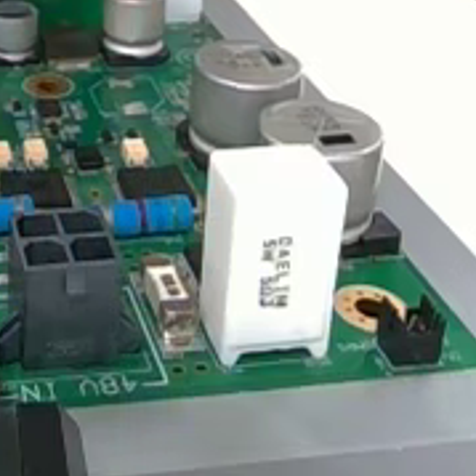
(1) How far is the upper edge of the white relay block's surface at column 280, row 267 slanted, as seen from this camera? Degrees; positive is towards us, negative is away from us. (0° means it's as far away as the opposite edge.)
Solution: 33
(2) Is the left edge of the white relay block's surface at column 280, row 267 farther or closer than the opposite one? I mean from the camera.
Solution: closer
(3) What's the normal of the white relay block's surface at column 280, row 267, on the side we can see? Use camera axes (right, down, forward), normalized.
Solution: (0.29, 0.50, -0.82)
